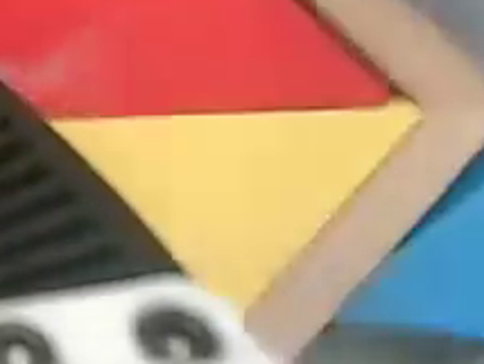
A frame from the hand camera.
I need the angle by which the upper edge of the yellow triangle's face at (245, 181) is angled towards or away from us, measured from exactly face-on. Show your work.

Normal (right, down, forward): [0.41, 0.29, -0.87]
Result: 19 deg towards us

